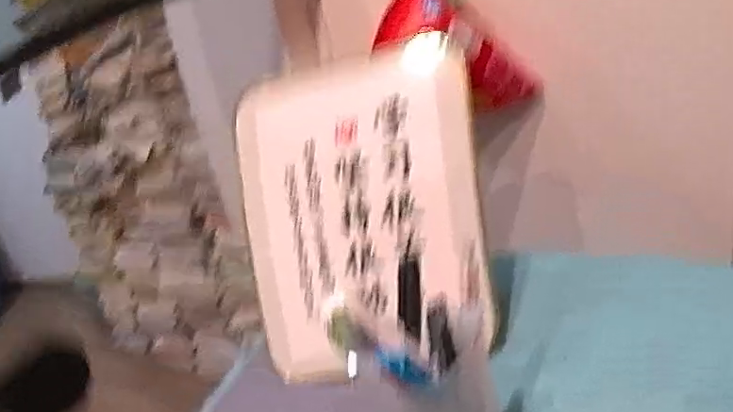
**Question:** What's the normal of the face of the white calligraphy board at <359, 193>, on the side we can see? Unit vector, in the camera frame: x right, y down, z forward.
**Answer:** (-0.33, 0.01, -0.94)

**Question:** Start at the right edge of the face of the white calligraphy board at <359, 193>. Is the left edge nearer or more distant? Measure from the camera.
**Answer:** More distant.

